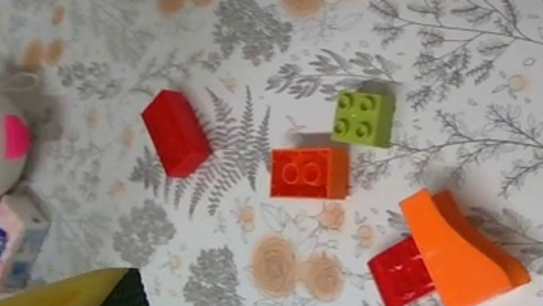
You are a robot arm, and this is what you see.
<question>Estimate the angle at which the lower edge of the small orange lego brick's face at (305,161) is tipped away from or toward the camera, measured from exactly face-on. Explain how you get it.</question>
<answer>Normal (right, down, forward): [-0.58, -0.04, -0.81]
Result: toward the camera by 2 deg</answer>
